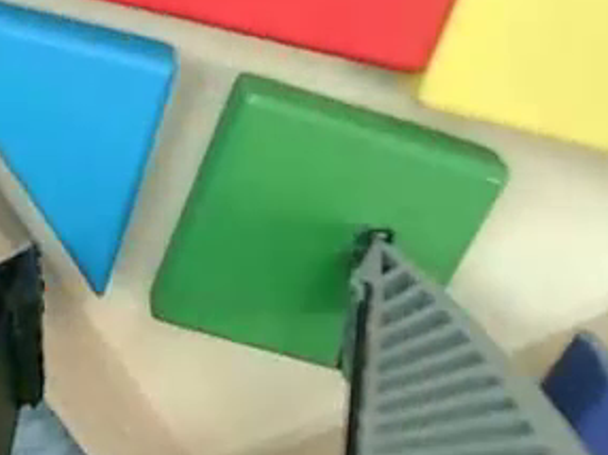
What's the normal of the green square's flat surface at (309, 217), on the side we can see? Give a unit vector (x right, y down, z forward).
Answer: [0.14, 0.51, -0.85]
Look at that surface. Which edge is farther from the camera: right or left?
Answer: right
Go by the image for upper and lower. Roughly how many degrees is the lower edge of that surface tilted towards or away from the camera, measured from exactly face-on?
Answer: 31° away
